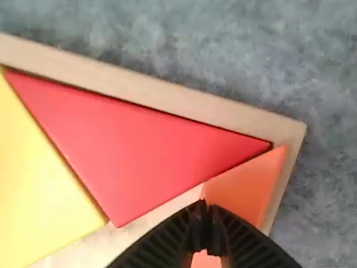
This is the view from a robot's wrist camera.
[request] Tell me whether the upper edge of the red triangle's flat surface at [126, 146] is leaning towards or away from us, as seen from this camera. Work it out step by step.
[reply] Normal (right, down, forward): (-0.15, 0.20, -0.97)
Result: Towards us
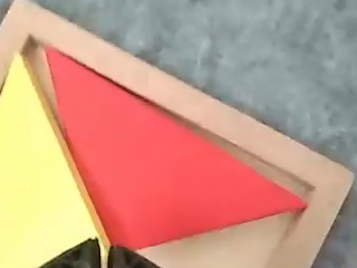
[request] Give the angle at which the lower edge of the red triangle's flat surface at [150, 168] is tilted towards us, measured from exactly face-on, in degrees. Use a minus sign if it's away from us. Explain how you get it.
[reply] Normal (right, down, forward): (0.12, -0.11, -0.99)
Result: 3
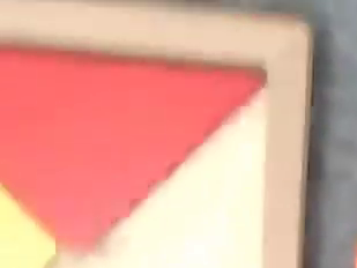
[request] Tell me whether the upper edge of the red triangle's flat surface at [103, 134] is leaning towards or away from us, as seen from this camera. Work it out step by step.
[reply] Normal (right, down, forward): (-0.35, 0.15, -0.93)
Result: Towards us
